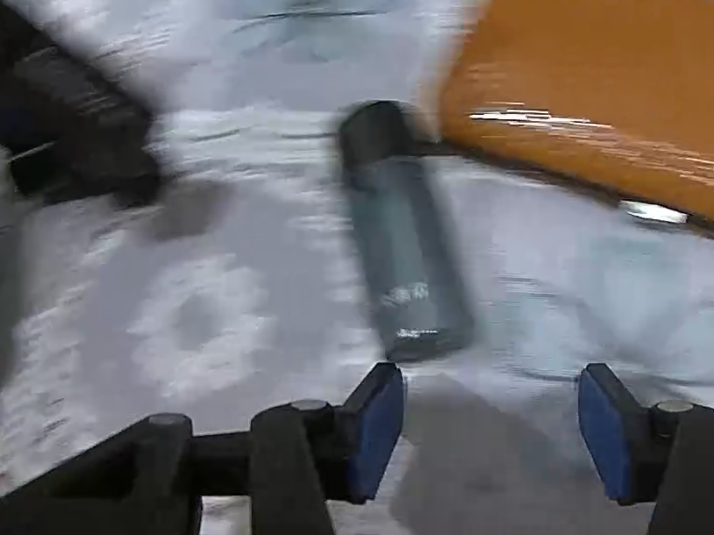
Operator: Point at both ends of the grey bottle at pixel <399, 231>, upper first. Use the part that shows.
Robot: <368, 103> and <432, 359>
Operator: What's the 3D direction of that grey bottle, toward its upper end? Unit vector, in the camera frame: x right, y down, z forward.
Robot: (-0.20, -0.91, 0.37)
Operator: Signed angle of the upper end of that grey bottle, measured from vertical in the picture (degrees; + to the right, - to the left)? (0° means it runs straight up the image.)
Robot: -14
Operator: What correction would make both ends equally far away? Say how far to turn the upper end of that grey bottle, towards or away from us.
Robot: Turn it 25° towards us.
